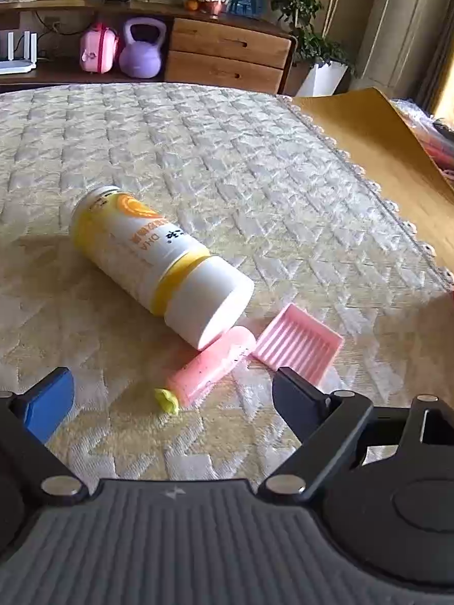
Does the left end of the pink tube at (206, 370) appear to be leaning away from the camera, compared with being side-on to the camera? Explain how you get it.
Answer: Ends: left (161, 408); right (249, 331)
Axis, right to left (right, down, forward): [-0.64, 0.52, -0.56]
Result: nope
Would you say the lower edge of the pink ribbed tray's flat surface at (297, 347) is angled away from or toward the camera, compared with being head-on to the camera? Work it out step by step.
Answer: Normal (right, down, forward): [0.18, -0.61, -0.77]
Result: toward
